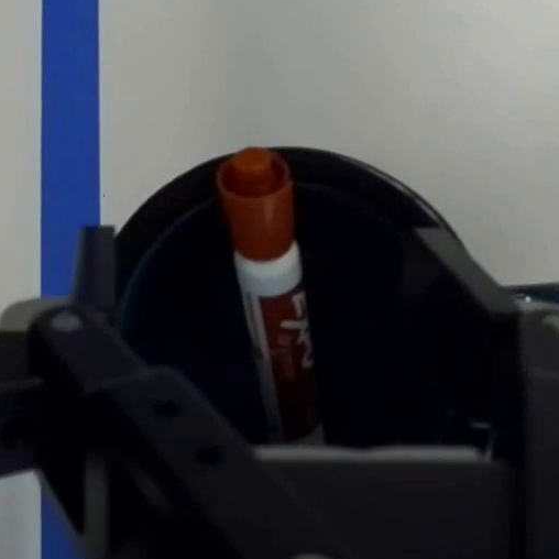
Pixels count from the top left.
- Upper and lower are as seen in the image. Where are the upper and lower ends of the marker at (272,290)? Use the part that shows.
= (247,148) and (298,441)
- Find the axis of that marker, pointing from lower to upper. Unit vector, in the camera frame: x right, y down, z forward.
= [-0.11, -0.75, -0.65]
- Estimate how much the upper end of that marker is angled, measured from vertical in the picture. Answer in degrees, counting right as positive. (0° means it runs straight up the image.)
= -10
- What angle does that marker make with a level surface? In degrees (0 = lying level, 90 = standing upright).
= 42°
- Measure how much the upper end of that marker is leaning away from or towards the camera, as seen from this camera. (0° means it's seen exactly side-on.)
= 43° towards the camera
